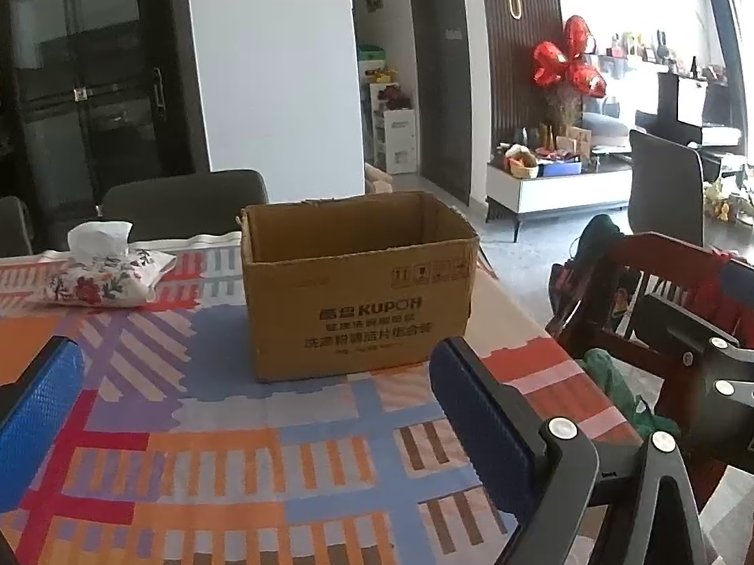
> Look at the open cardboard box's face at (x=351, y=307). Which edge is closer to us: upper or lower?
upper
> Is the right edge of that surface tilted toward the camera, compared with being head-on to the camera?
no
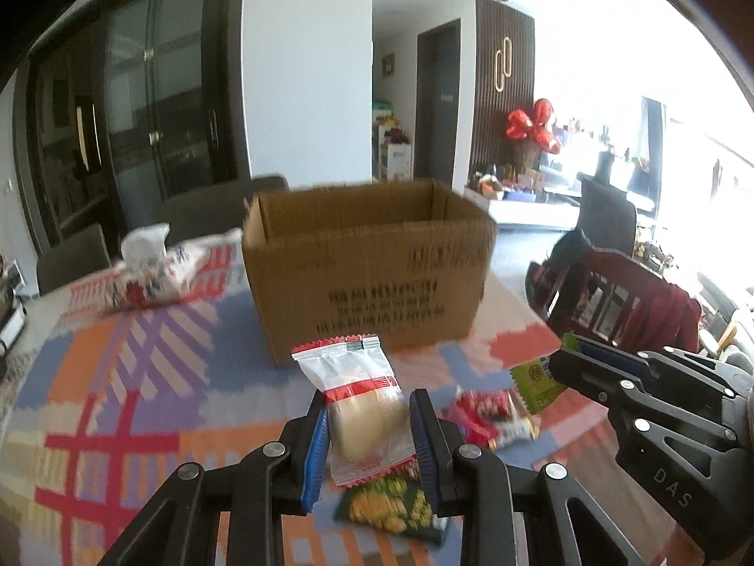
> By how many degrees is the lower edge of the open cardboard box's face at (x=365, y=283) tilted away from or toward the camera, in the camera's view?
36 degrees away
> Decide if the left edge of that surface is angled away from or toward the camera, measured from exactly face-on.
toward
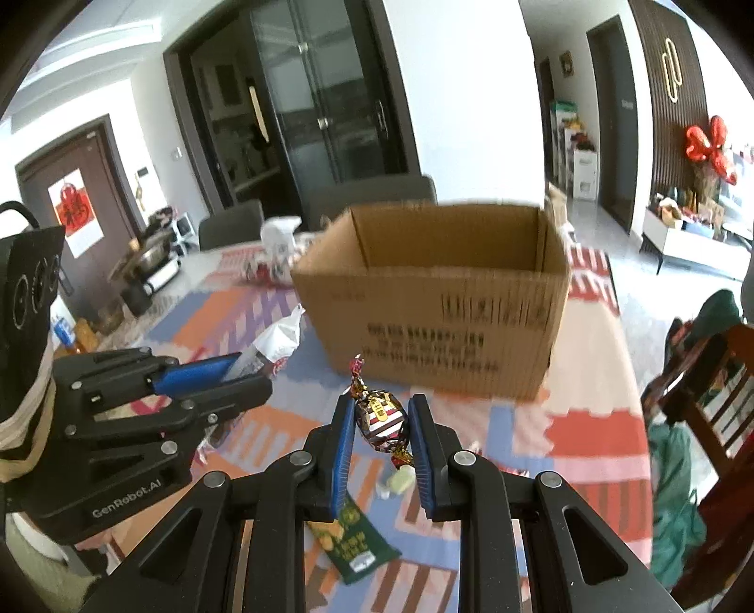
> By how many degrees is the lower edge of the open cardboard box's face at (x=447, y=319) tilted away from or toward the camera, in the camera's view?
44 degrees away
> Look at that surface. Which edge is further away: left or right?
left
